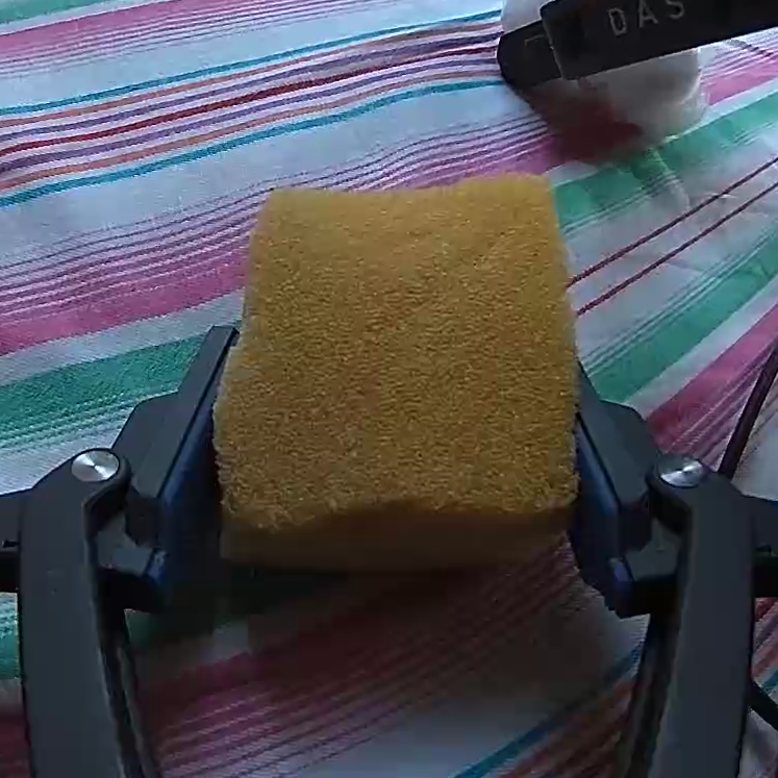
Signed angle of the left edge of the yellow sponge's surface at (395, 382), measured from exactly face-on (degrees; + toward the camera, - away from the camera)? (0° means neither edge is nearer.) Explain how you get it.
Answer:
Normal (right, down, forward): x=0.02, y=-0.36, z=-0.93
Result: 2
